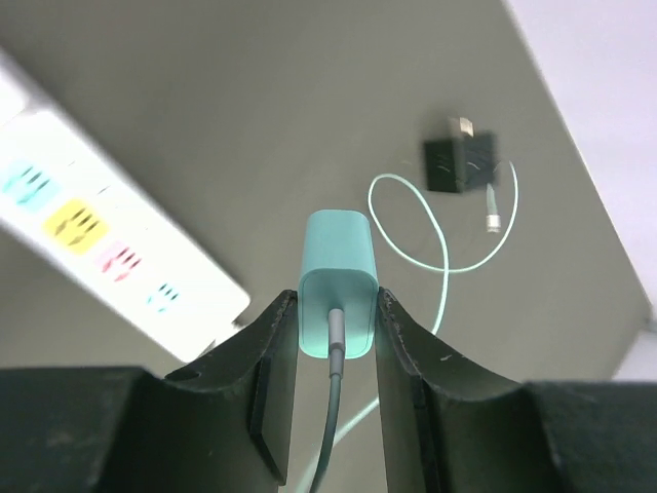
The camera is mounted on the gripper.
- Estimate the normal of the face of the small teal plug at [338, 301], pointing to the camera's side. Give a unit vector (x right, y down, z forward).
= (0.00, 0.46, -0.89)
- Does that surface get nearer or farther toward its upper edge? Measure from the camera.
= nearer
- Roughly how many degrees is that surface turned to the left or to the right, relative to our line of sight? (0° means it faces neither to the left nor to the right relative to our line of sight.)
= to the right by 1°
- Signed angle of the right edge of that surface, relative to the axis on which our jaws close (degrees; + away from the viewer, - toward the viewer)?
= 1
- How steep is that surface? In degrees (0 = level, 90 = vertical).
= 31°
